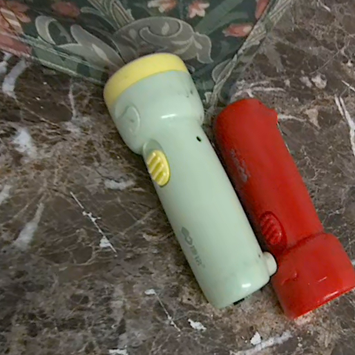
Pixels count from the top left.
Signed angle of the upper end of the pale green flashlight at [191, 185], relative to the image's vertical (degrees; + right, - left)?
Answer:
-25
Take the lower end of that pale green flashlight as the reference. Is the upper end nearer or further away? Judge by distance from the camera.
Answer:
Further away.
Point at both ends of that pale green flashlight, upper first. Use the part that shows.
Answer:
[133, 61] and [244, 297]
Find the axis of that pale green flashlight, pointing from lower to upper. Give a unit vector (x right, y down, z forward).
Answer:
(-0.43, -0.88, 0.19)
